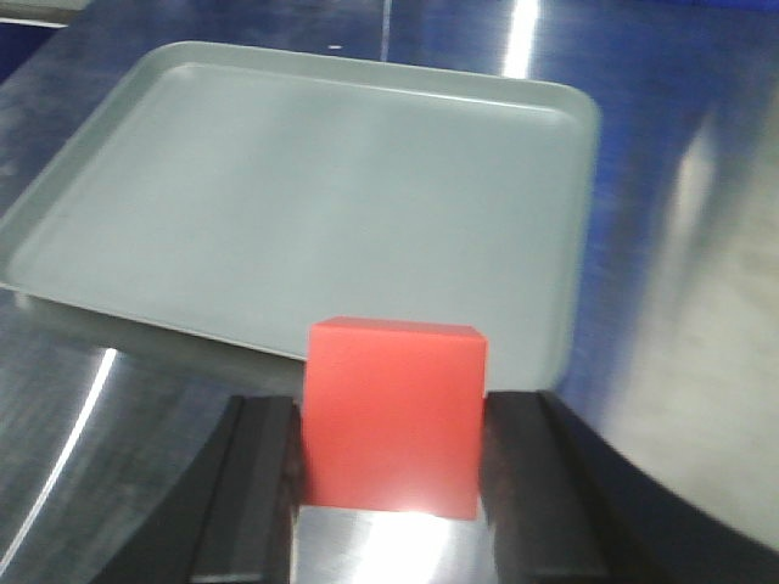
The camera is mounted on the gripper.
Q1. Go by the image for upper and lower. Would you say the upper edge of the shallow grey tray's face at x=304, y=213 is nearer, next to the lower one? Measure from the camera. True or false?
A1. False.

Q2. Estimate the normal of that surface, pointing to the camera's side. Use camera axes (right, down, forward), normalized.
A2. x=-0.06, y=-0.58, z=-0.81

